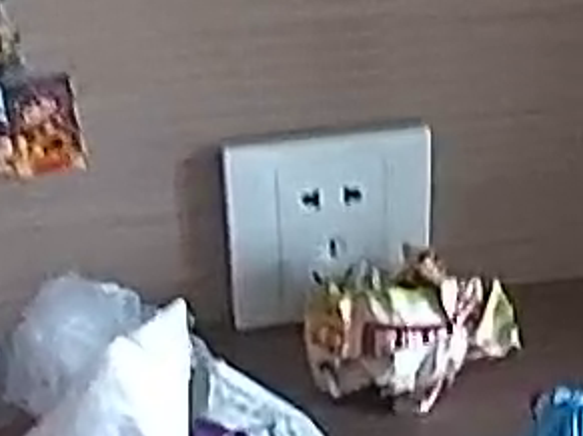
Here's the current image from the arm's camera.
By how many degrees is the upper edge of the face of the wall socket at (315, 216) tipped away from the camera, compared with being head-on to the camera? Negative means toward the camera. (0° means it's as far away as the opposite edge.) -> -27
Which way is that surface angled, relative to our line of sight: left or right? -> right
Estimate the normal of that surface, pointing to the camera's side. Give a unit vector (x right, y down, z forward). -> x=0.17, y=0.45, z=-0.88
